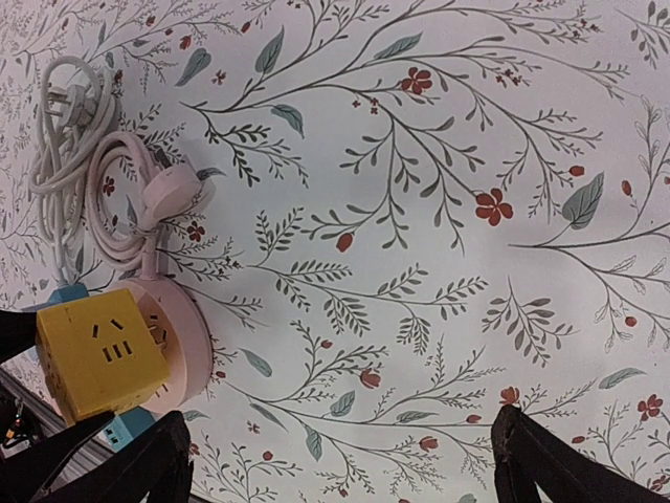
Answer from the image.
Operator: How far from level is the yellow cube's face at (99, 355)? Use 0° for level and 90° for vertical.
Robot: 79°
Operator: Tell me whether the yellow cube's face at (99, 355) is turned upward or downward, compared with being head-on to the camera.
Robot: Up
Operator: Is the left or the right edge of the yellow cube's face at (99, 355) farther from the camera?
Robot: The right edge
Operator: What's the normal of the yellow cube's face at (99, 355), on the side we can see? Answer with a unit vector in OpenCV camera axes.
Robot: x=0.67, y=-0.56, z=-0.49
